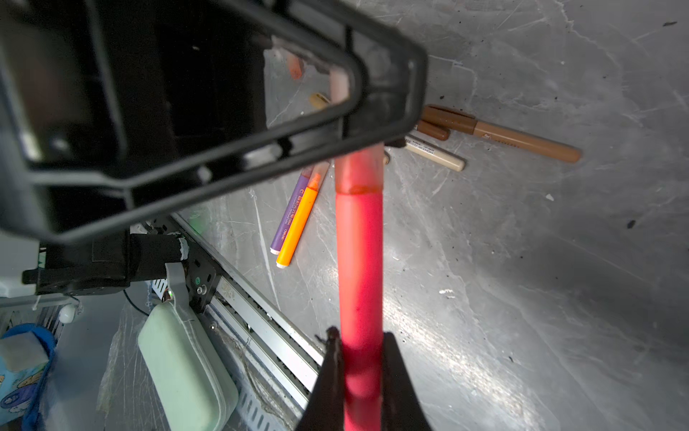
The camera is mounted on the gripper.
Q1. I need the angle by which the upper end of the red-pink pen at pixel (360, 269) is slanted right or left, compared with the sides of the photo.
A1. left by 1°

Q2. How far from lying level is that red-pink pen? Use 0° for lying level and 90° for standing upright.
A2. 16°

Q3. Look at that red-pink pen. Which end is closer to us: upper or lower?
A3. upper

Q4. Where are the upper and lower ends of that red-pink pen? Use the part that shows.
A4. (358, 143) and (364, 430)

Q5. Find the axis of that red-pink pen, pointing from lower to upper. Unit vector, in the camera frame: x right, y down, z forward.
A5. [-0.03, -0.98, -0.18]

